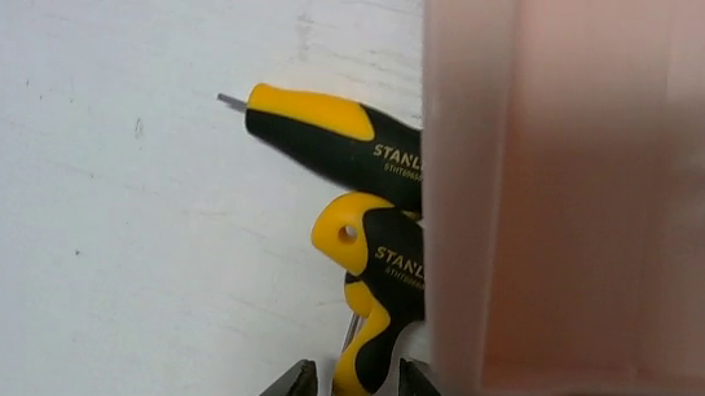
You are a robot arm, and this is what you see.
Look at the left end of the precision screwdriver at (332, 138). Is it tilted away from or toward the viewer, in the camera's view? away
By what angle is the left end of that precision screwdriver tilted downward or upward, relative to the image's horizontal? up by 24 degrees
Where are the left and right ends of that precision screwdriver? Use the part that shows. (219, 89) and (436, 184)
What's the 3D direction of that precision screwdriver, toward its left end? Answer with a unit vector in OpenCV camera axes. (-0.82, -0.38, 0.42)
